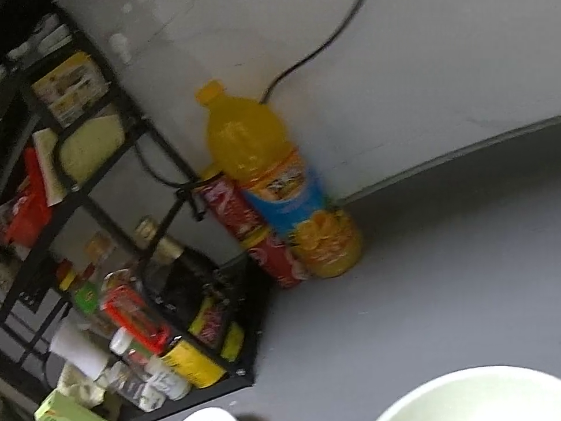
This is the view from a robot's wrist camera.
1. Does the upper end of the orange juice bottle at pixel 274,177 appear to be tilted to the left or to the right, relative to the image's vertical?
left
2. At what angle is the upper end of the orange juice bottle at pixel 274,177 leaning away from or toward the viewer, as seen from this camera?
13° toward
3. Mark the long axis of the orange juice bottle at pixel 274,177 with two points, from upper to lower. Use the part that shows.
206,84 and 346,271
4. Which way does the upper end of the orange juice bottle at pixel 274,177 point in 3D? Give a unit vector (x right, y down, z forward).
(-0.61, -0.75, -0.27)
